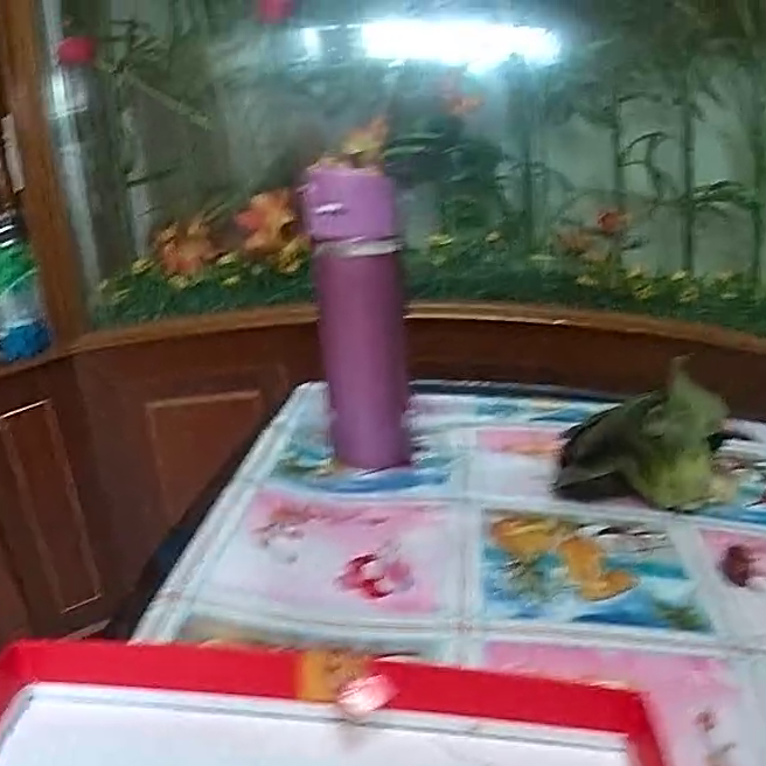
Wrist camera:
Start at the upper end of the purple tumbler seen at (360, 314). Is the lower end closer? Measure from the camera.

No.

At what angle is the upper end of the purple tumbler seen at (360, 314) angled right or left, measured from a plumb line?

Left by 4 degrees.

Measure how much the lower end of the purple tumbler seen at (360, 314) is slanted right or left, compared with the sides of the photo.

Right by 5 degrees.

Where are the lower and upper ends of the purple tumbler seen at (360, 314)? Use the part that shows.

(373, 470) and (346, 162)

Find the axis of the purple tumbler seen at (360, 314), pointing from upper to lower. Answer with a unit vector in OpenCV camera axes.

x=0.05, y=0.96, z=0.28

